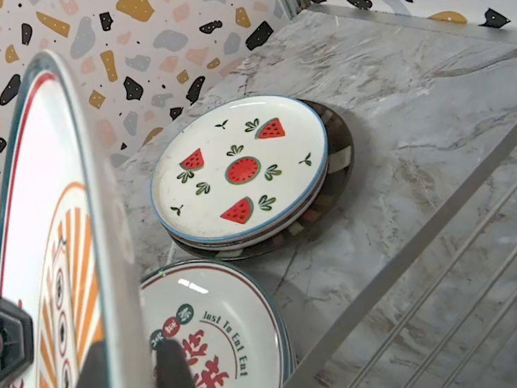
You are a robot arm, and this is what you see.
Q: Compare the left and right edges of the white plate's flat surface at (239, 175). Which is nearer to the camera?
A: Right.
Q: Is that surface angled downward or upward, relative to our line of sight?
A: Up.
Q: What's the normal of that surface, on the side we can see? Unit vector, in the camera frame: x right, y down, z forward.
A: x=-0.32, y=-0.65, z=-0.69
